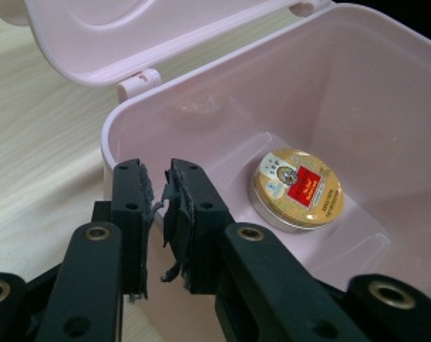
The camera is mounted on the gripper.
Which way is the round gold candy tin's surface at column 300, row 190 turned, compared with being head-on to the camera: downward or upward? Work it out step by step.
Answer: Normal (right, down, forward): [0.31, -0.53, -0.79]
Result: Up.
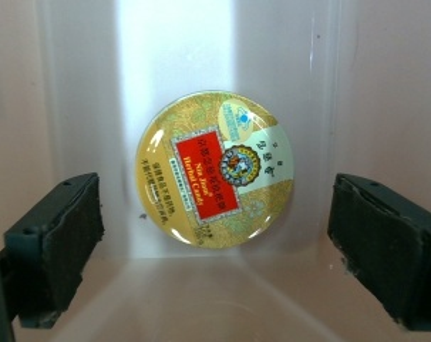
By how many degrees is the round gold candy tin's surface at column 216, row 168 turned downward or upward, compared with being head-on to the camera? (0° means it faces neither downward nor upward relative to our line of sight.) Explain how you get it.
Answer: Normal (right, down, forward): [0.10, 0.17, -0.98]
Result: Down by 9°.
